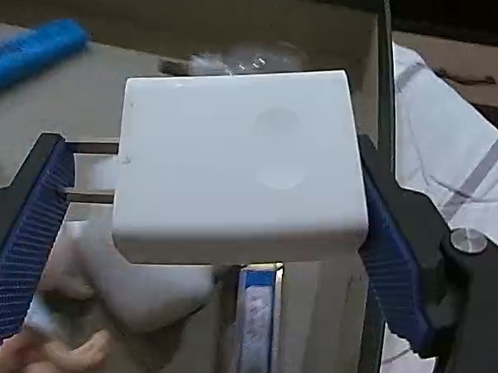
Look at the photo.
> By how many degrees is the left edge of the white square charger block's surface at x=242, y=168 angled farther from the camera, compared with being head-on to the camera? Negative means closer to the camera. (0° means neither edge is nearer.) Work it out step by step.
Normal (right, down, forward): (-0.02, -0.38, -0.92)
Result: 2
